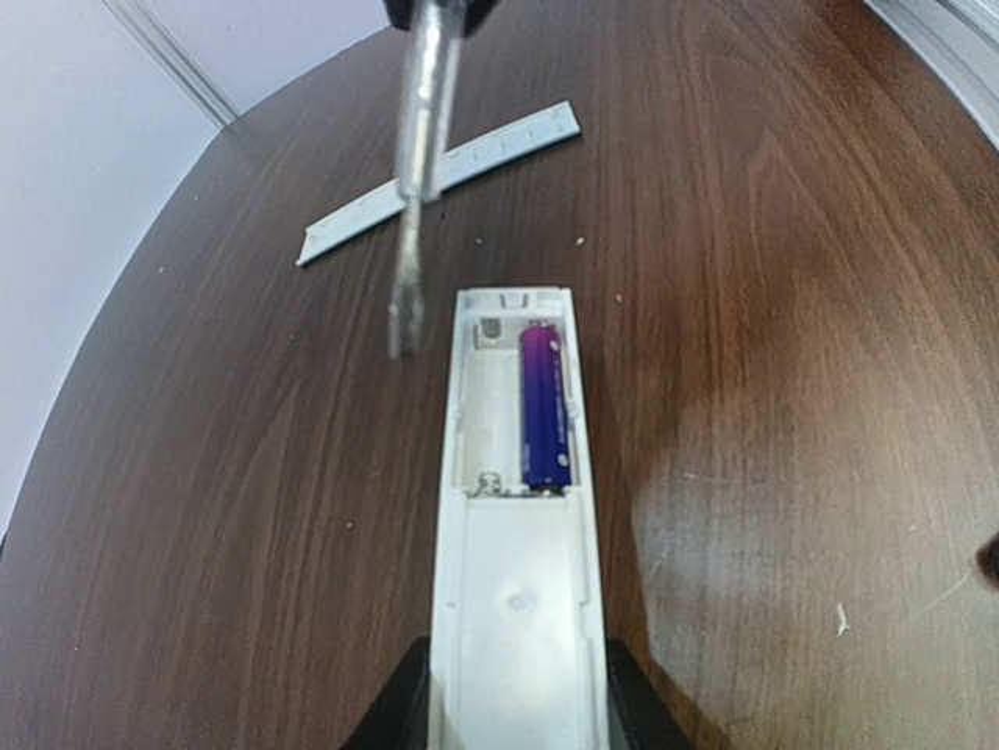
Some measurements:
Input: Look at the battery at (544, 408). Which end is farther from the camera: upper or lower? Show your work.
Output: Ends: upper (538, 323); lower (550, 493)
Axis, lower to upper (right, down, forward): (0.00, -0.77, 0.64)
Result: Upper
